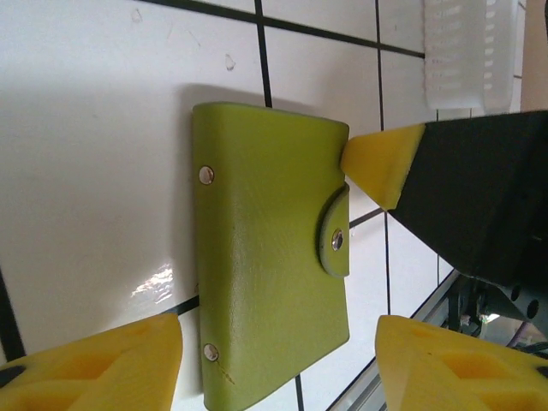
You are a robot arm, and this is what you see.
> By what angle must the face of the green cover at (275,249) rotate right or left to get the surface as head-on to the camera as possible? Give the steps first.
Normal (right, down, forward): [0.71, 0.09, -0.70]
Result: turn it left by 46°
